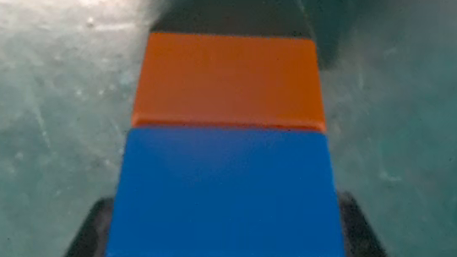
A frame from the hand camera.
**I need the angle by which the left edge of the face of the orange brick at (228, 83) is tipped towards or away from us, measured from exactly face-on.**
5° towards.

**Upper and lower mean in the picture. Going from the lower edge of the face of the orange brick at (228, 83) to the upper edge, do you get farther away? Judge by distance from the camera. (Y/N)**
Y

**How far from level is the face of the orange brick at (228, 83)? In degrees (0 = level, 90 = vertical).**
90°.

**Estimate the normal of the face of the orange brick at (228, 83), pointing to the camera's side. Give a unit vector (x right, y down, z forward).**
(0.06, -0.67, -0.74)

